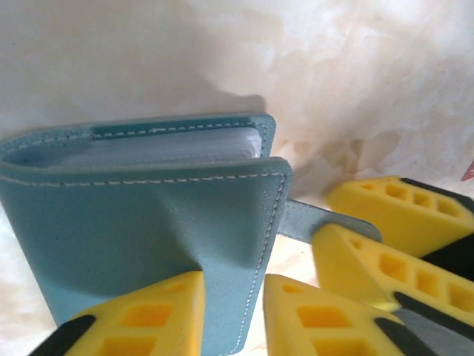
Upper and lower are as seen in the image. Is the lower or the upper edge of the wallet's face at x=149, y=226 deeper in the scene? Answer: The lower edge.
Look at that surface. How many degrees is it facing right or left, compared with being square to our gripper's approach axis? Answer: Right by 13 degrees.
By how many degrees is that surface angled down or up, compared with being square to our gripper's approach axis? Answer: Down by 10 degrees.
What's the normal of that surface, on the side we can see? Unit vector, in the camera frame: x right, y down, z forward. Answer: x=0.23, y=0.57, z=-0.79
